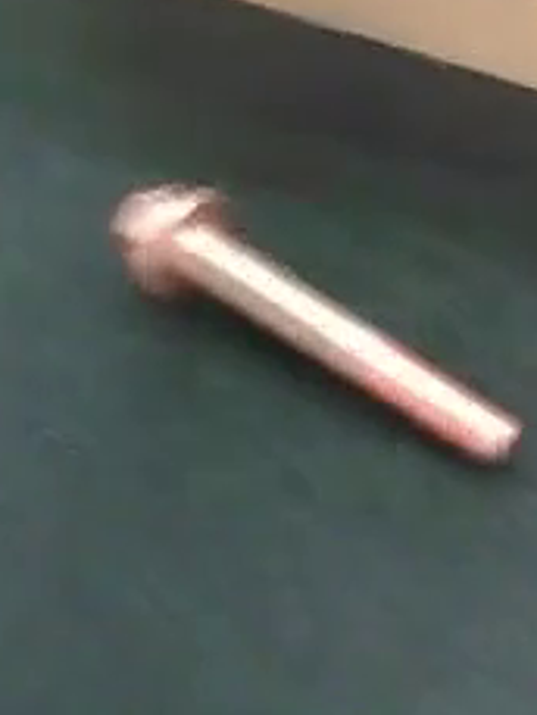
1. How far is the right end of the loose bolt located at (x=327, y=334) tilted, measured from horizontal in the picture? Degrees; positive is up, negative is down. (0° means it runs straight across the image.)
-32
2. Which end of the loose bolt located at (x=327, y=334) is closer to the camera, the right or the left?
the right end
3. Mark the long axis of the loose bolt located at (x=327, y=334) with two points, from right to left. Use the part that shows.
(x=513, y=450) and (x=120, y=204)
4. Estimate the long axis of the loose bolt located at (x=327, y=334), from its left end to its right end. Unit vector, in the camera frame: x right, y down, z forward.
[0.78, 0.51, -0.35]
